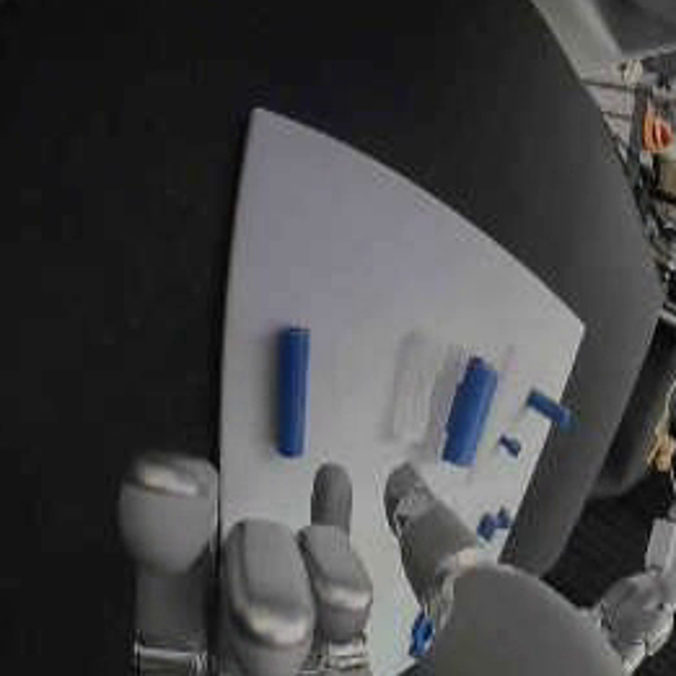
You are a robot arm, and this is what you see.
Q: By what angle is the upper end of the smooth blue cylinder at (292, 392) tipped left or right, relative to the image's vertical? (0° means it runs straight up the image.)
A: right by 1°
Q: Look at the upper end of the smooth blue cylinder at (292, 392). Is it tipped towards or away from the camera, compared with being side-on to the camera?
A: towards the camera
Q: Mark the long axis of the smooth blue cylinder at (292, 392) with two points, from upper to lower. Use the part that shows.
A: (294, 327) and (291, 457)
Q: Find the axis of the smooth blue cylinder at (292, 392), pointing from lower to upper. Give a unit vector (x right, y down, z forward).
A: x=0.09, y=-0.98, z=-0.17
